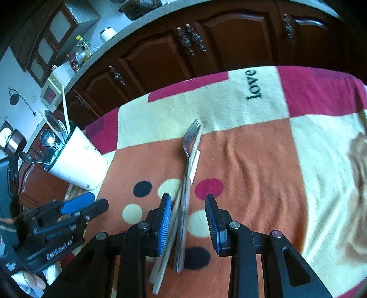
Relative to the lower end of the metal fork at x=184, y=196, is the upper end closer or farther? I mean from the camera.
farther
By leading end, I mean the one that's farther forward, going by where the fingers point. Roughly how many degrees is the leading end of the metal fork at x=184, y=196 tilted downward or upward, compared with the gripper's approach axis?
upward by 45 degrees
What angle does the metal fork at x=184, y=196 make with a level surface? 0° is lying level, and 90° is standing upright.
1 degree
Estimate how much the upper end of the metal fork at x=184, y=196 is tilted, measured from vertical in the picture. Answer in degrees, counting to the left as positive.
-4
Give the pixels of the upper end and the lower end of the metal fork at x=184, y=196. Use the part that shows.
x=190, y=118 and x=178, y=272
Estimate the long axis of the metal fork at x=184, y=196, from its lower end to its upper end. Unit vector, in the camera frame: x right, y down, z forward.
x=0.08, y=-0.80, z=0.59
